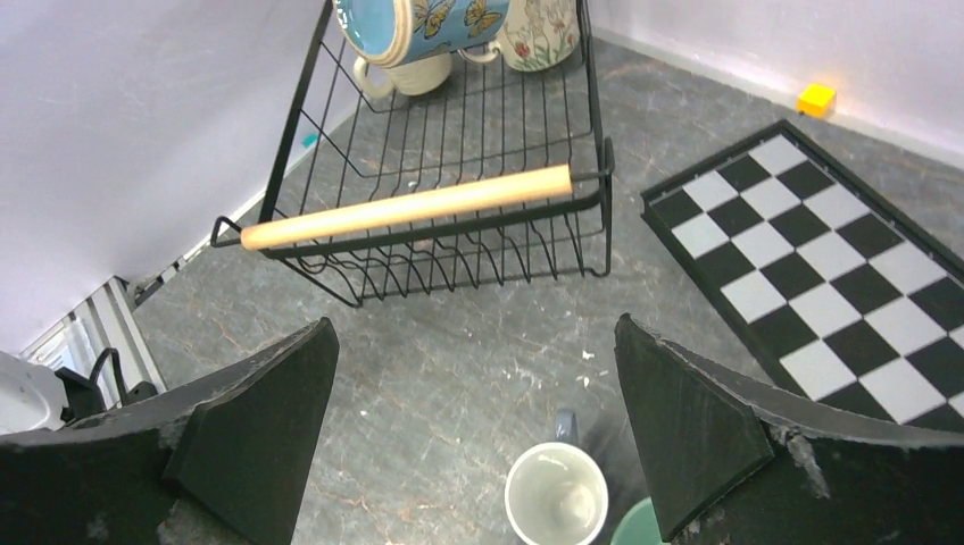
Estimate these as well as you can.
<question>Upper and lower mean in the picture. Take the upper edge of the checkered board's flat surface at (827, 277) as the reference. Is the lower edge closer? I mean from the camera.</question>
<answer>Yes.</answer>
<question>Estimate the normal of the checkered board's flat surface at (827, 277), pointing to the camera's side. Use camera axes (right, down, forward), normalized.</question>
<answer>x=-0.28, y=-0.47, z=-0.84</answer>
